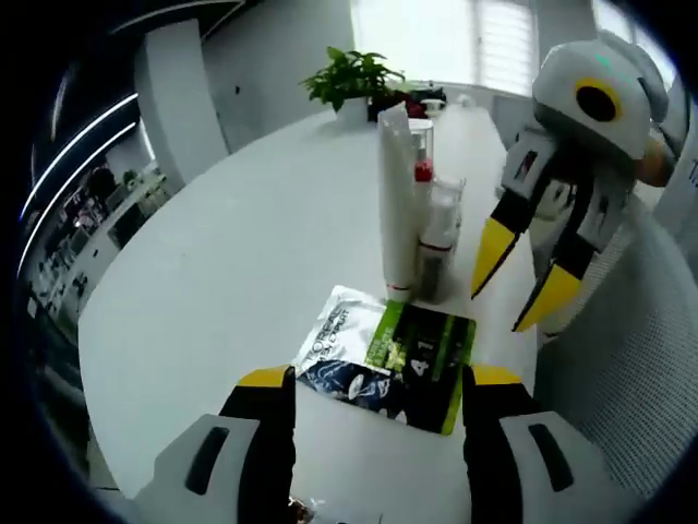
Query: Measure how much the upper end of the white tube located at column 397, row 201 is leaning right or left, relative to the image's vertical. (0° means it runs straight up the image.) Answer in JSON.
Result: {"direction": "left", "degrees": 1}
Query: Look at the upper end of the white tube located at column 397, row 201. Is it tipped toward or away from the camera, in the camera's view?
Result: Toward
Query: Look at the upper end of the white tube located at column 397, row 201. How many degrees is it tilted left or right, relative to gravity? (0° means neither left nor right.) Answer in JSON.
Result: {"direction": "none", "degrees": 0}
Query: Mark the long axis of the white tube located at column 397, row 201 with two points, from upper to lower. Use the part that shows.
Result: column 393, row 103 and column 398, row 300
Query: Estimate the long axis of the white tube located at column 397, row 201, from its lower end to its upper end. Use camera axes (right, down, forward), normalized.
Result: [-0.16, -0.70, -0.70]
